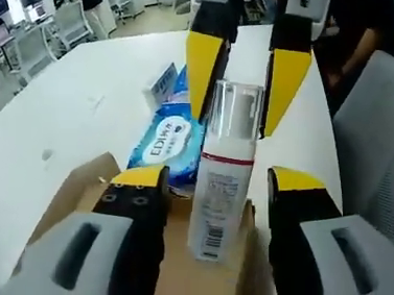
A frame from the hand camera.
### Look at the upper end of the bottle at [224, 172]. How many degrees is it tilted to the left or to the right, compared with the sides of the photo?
Right by 10 degrees

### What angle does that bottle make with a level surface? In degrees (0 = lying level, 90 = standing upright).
47 degrees

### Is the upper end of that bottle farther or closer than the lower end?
Closer

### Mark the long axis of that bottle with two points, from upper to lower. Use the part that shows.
[239, 82] and [206, 260]

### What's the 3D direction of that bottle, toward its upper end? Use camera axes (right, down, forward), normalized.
[0.15, -0.96, -0.24]

